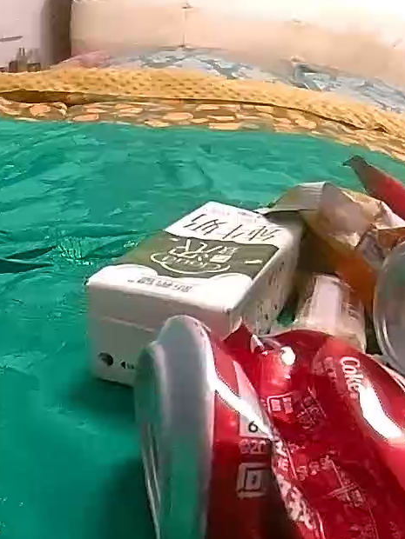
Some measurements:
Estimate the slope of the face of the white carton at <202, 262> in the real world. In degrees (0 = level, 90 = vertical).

2°

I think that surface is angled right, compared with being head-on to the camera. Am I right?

yes

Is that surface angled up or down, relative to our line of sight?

up

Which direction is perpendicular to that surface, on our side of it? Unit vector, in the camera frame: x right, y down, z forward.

(0.07, -0.92, -0.39)

